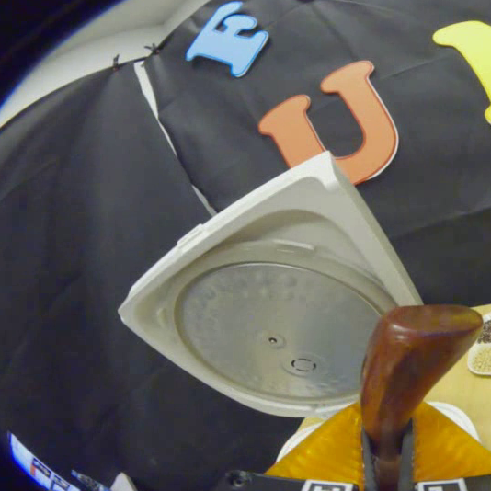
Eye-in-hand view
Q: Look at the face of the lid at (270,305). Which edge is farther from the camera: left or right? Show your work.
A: Normal (right, down, forward): x=-0.33, y=0.46, z=-0.82
Result: Left
